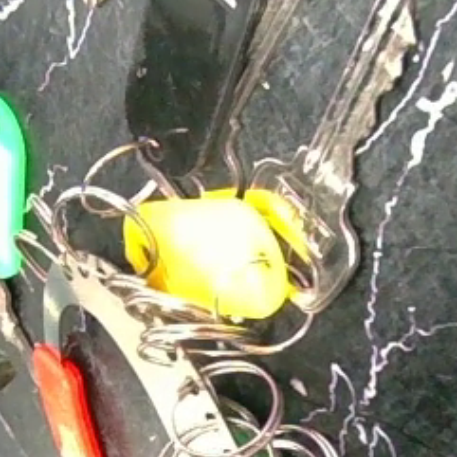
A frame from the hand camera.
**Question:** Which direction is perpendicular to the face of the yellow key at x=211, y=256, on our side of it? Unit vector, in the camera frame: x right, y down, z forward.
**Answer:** x=-0.72, y=0.21, z=-0.66

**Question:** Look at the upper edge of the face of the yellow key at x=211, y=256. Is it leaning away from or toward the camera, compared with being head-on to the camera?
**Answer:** Toward the camera

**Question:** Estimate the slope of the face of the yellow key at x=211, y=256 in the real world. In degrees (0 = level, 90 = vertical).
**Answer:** 5°

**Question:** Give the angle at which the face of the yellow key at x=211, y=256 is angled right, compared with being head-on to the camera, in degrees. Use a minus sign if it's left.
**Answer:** -49

